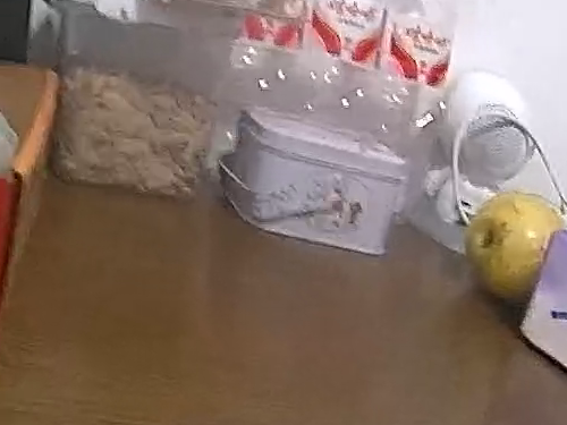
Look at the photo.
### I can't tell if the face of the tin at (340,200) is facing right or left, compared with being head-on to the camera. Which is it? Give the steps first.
Normal (right, down, forward): (0.36, 0.26, -0.90)
Result: right

